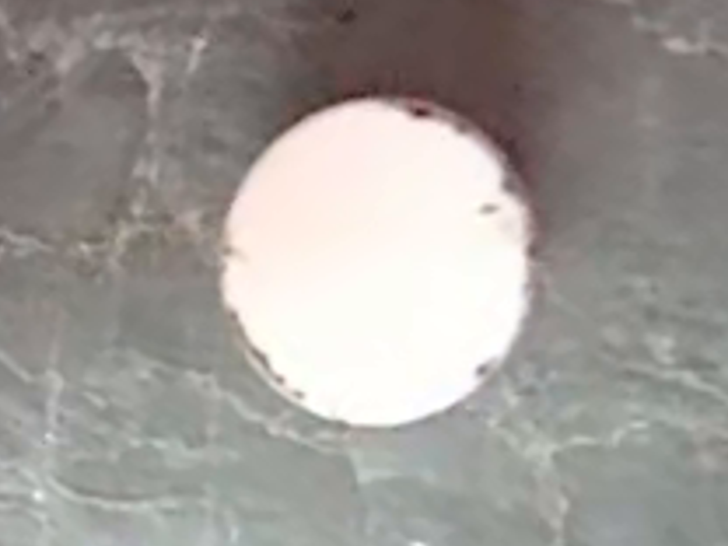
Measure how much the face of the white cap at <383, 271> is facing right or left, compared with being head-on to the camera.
2° left
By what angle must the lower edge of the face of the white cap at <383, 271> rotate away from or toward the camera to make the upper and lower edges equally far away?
turn it 1° toward the camera
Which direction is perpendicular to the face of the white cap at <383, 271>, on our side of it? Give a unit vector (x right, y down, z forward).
(-0.05, 0.02, -1.00)
